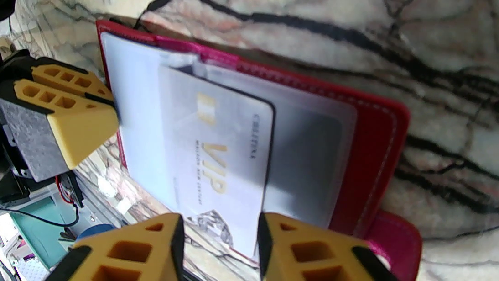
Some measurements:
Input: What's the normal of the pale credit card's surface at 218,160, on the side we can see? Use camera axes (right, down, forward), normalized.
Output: x=-0.59, y=0.43, z=-0.68
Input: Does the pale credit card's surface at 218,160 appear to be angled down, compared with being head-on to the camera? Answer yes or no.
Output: Yes
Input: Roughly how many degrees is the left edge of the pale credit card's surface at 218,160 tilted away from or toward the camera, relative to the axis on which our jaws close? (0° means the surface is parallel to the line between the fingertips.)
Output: 40° away
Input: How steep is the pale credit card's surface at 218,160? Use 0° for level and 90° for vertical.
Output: 1°
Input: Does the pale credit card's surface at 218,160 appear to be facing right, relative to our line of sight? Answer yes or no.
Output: No
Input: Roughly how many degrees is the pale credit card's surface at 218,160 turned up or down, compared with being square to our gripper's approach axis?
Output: 11° up
